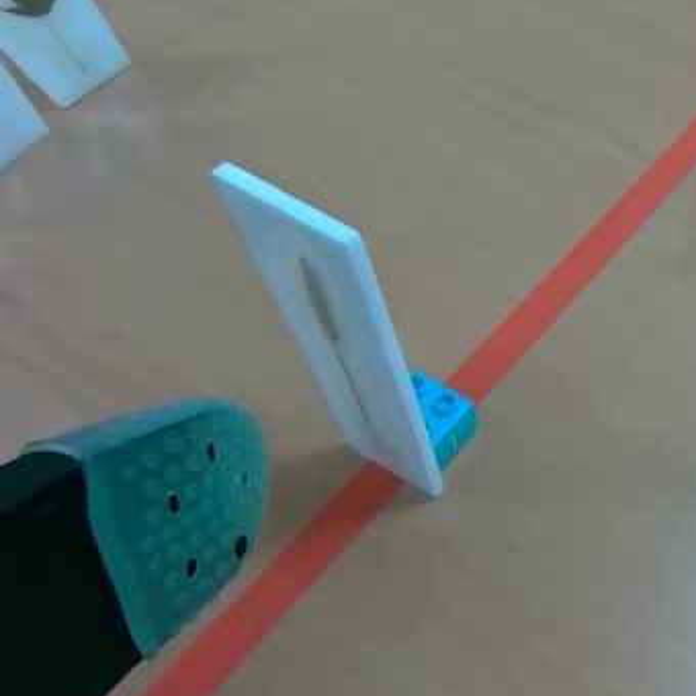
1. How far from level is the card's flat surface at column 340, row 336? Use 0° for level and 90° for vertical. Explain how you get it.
Normal (right, down, forward): [-0.66, 0.67, -0.35]
Up: [-0.26, -0.57, -0.78]
Result: 87°
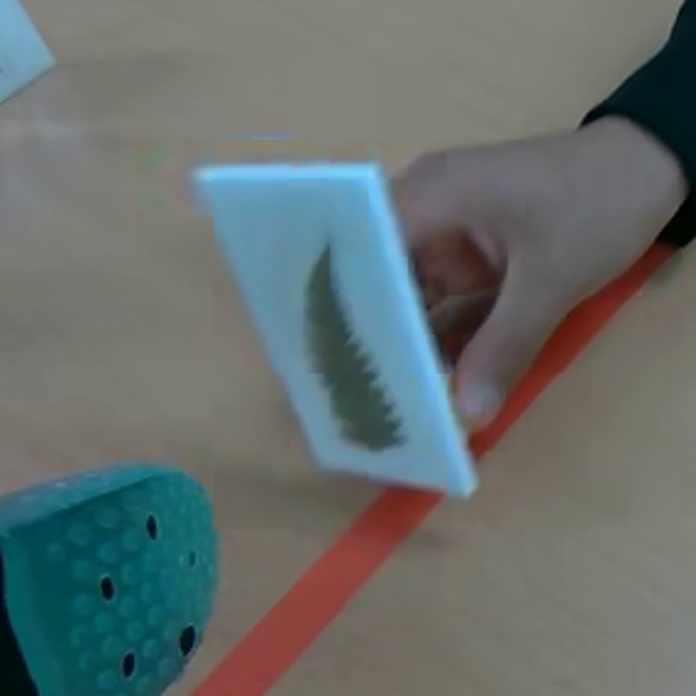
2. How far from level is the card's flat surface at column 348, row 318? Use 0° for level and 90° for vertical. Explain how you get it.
Normal (right, down, forward): [-0.52, 0.51, -0.68]
Up: [-0.23, -0.62, -0.75]
Result: 72°
